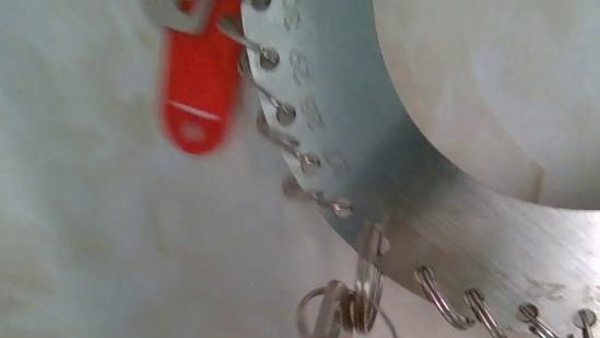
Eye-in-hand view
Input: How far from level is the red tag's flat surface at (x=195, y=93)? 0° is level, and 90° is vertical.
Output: 3°
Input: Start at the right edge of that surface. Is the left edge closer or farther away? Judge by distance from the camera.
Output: farther away
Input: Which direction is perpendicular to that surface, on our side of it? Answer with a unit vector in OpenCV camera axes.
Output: x=-0.28, y=0.21, z=-0.94
